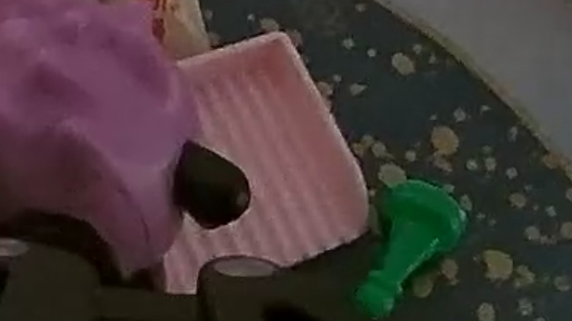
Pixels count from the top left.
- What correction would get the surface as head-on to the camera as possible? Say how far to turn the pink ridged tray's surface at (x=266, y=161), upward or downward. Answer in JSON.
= {"turn": "down", "degrees": 23}
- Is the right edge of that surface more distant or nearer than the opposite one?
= More distant.
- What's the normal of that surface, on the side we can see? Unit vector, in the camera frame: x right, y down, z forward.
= [0.38, -0.36, -0.85]
